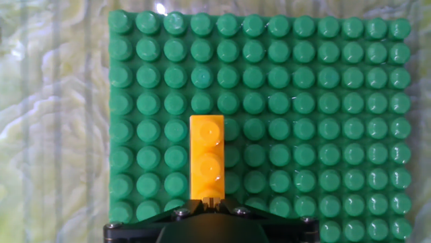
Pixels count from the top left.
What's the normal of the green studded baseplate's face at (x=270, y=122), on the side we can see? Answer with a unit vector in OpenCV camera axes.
(0.10, 0.01, -0.99)
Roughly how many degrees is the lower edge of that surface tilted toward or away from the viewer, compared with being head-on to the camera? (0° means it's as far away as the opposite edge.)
1 degree away
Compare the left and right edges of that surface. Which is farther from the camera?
right
